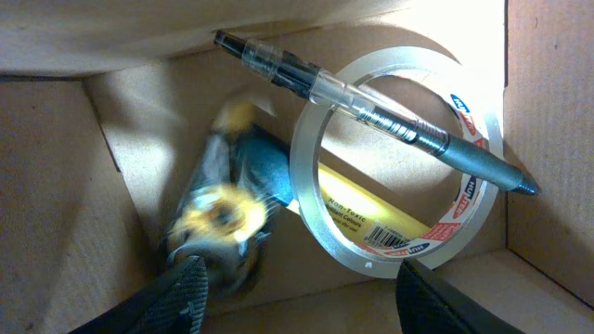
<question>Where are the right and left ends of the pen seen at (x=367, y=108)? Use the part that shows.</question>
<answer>(x=539, y=191) and (x=215, y=36)</answer>
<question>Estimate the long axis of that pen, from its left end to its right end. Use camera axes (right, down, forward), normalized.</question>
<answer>(0.90, 0.34, 0.29)</answer>
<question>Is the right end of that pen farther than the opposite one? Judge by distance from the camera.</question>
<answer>yes</answer>
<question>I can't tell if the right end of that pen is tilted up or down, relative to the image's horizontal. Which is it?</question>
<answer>down</answer>
